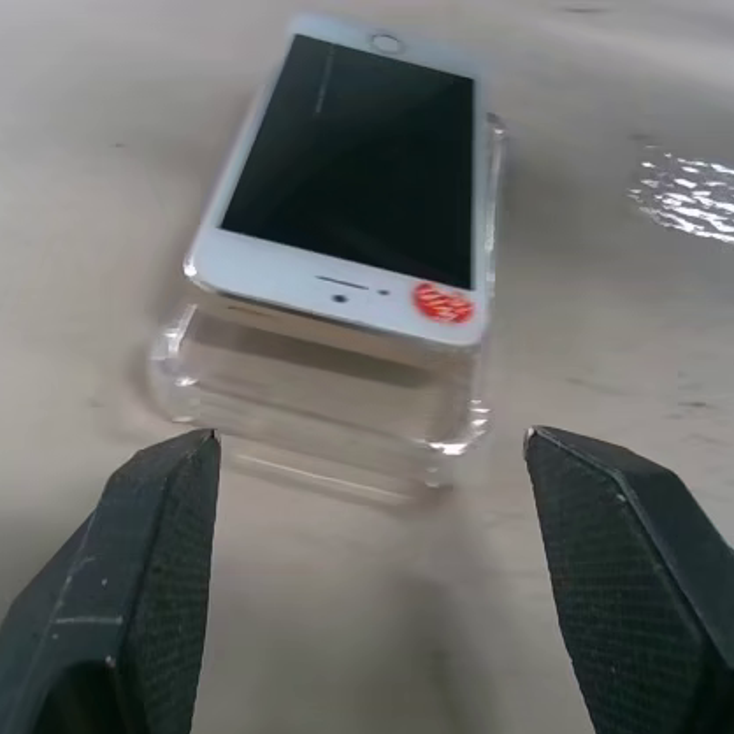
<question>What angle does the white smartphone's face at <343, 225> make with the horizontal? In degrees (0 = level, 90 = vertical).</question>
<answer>1°</answer>
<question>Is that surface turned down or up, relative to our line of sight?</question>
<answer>up</answer>
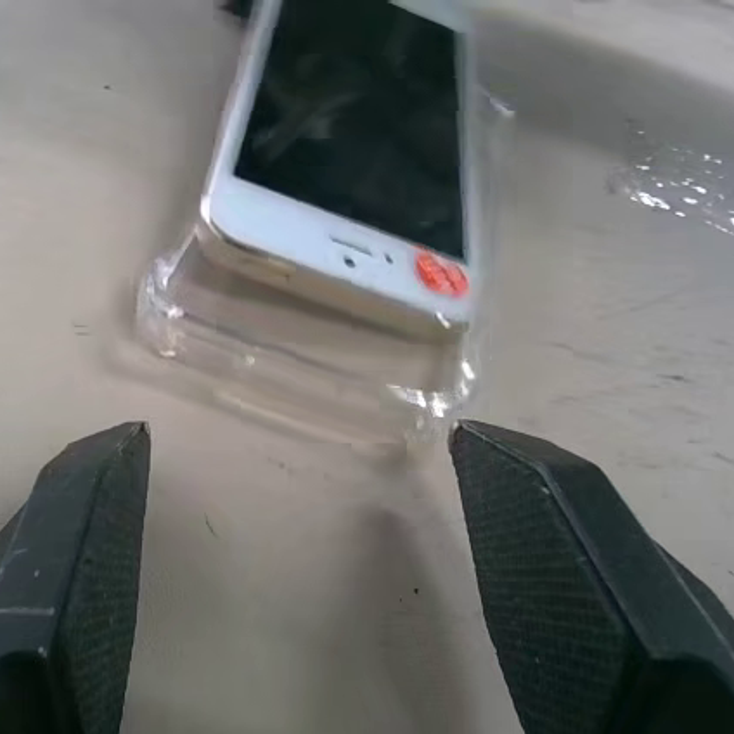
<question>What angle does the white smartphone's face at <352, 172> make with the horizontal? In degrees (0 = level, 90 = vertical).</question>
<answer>5°</answer>
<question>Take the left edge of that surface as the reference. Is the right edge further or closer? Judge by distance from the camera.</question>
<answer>further</answer>
